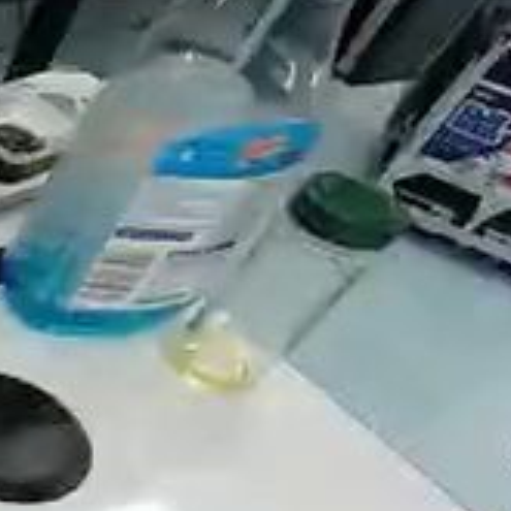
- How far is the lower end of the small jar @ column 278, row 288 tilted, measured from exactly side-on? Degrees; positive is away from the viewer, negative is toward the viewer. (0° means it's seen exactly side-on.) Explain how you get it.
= Ends: lower column 191, row 378; upper column 374, row 185
Axis, upper to lower (right, down, forward): (-0.48, 0.71, 0.51)
Result: 32
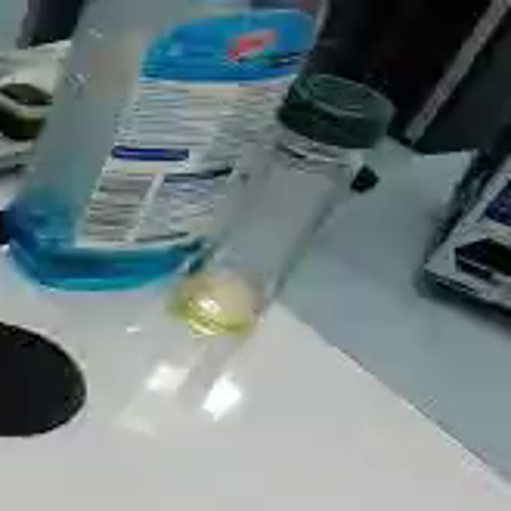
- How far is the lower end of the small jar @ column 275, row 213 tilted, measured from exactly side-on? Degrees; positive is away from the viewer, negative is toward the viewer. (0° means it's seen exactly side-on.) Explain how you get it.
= Ends: lower column 201, row 328; upper column 355, row 82
Axis, upper to lower (right, down, forward): (-0.40, 0.78, 0.48)
Result: 27
